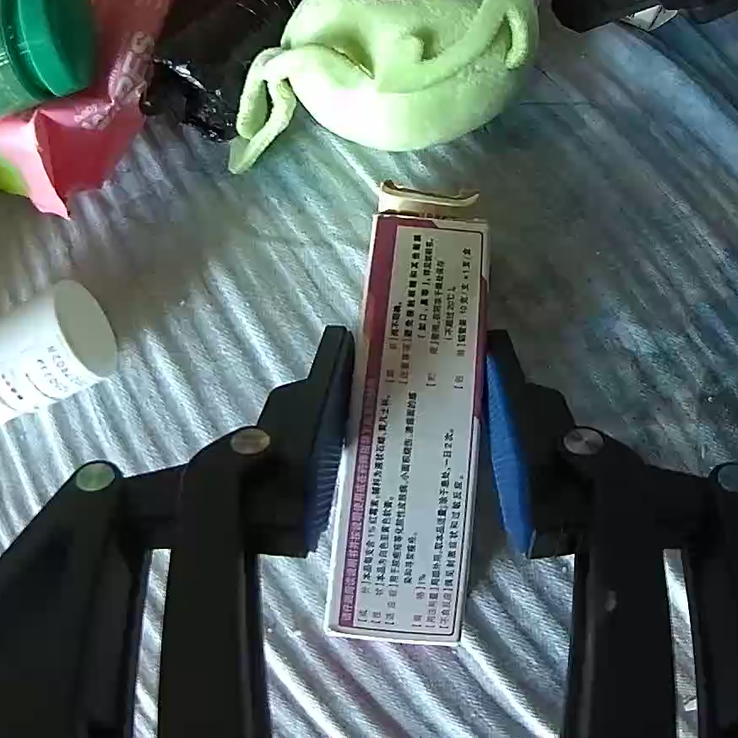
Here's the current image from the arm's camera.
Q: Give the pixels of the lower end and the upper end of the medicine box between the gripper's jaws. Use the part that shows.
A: x=395, y=642 and x=435, y=190
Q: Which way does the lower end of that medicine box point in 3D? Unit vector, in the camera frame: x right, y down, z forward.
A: x=-0.11, y=0.99, z=-0.13
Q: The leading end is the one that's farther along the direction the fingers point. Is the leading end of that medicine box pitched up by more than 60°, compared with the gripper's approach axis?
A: nope
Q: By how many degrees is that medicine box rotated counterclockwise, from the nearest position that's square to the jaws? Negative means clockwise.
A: -6
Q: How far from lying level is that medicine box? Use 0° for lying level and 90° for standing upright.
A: 4°
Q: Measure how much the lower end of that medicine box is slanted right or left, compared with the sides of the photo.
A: left by 5°
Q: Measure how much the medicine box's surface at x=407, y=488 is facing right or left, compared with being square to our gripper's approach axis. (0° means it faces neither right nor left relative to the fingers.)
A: right by 3°
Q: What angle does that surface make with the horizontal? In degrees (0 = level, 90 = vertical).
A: 5°
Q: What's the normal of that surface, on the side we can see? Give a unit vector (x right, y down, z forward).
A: x=-0.03, y=-0.12, z=-0.99
